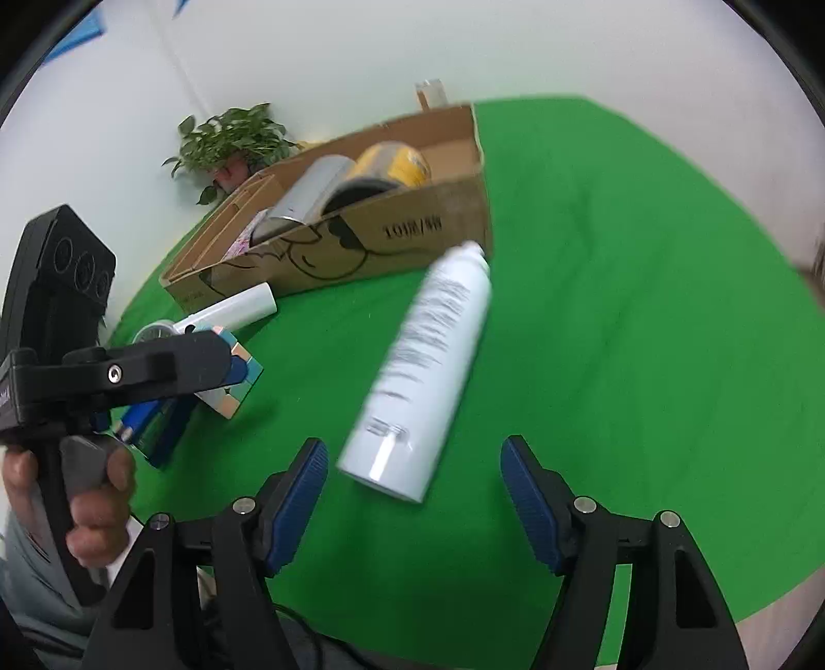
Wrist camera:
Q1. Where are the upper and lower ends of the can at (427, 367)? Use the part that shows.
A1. (476, 243) and (376, 490)

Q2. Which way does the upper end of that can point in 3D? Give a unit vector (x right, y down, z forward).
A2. (0.36, -0.81, 0.46)

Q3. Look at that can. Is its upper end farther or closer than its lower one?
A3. Farther

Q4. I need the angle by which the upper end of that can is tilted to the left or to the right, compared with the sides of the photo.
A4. To the right by 22°

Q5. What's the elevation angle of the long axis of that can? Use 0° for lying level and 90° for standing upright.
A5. 4°

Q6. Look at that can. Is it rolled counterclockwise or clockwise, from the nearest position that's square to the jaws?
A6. Clockwise

